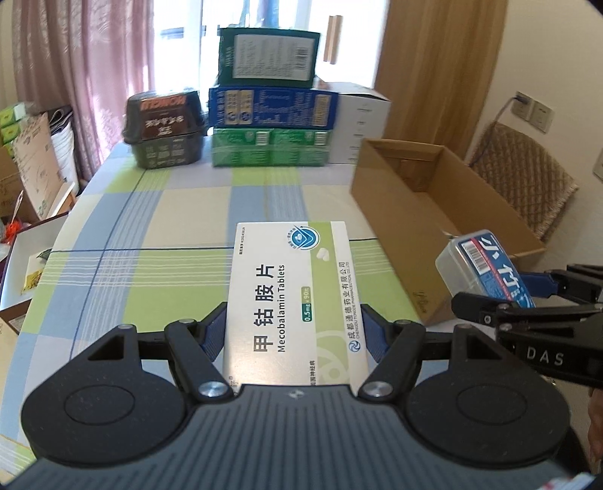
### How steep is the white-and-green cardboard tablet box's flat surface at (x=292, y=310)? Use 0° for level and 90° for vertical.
10°

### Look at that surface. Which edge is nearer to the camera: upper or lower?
the lower edge

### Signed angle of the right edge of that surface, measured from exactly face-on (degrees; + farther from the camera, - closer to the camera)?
0

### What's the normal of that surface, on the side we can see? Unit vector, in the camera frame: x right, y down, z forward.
(0.03, -0.61, -0.79)

